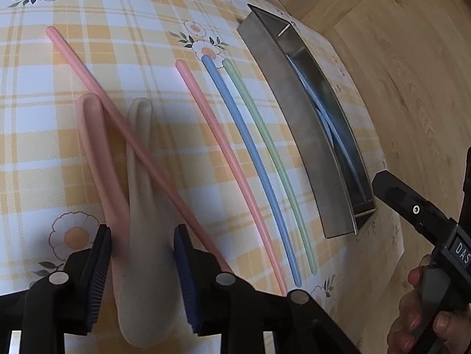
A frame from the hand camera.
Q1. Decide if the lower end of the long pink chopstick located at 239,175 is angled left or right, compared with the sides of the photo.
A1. right

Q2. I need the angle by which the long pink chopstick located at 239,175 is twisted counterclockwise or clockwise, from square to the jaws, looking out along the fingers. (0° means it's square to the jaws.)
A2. 26 deg counterclockwise

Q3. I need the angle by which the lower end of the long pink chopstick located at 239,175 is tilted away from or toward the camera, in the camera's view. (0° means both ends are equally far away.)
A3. 1 deg away from the camera

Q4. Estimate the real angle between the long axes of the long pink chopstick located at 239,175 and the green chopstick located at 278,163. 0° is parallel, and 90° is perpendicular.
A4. 4 deg

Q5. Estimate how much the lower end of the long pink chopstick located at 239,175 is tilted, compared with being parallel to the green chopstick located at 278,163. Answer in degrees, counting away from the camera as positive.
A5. 3

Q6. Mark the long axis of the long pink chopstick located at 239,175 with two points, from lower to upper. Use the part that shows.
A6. 285,295 and 177,60

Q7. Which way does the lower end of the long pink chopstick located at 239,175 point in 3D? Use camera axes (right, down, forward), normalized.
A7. [0.43, 0.90, 0.01]

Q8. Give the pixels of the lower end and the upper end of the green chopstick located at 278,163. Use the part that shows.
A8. 314,273 and 224,60

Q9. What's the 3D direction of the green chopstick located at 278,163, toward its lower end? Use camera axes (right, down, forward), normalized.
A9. [0.39, 0.92, -0.04]

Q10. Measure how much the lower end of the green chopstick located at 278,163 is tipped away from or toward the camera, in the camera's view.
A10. 2 deg toward the camera

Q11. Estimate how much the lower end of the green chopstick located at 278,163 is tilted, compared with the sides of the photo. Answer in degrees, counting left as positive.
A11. -23

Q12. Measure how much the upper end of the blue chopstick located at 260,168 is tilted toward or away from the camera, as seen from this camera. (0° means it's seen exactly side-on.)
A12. 3 deg away from the camera

